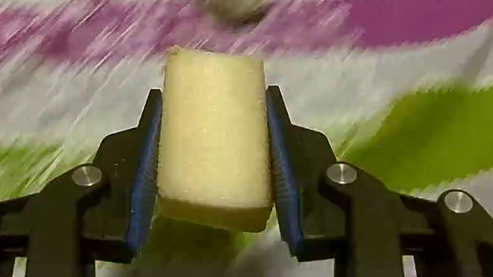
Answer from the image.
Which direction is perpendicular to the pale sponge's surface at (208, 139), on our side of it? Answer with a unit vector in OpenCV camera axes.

(0.05, -0.39, -0.92)

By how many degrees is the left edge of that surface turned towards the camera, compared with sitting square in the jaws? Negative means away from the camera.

-2

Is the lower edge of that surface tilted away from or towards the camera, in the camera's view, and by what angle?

23 degrees towards

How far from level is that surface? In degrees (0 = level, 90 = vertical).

9 degrees

